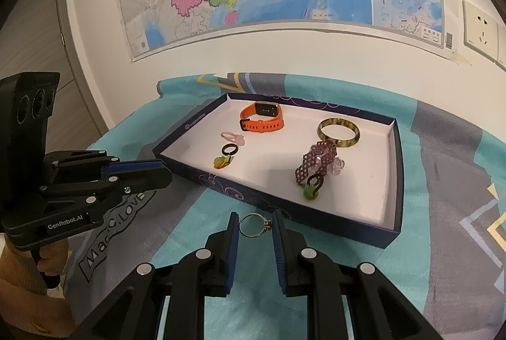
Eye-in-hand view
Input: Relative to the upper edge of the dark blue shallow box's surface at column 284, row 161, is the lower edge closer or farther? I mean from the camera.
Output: closer
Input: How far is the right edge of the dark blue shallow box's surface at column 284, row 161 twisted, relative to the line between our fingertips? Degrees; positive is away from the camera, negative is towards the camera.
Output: -9
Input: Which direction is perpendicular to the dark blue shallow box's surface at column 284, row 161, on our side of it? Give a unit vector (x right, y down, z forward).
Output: (-0.16, -0.69, -0.71)
